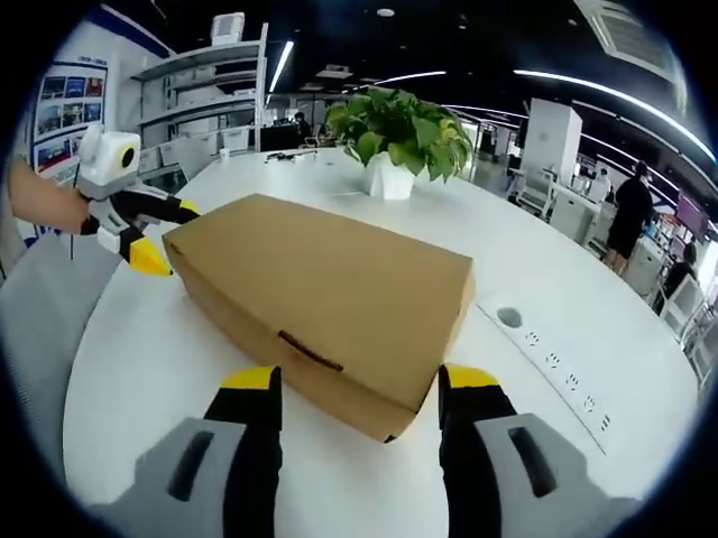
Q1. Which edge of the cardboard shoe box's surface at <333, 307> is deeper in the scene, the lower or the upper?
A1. Upper.

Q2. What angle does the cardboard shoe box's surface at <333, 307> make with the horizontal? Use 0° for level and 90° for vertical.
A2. 1 degree.

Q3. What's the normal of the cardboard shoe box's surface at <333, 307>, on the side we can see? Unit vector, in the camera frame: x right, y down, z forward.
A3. x=0.05, y=-0.81, z=-0.59

